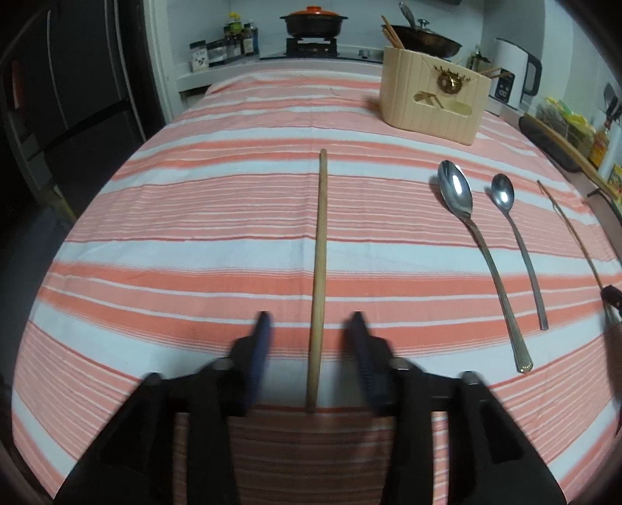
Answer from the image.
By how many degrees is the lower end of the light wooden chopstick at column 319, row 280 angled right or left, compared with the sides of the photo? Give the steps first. Ends: lower column 311, row 411; upper column 324, row 149
Result: 3° left
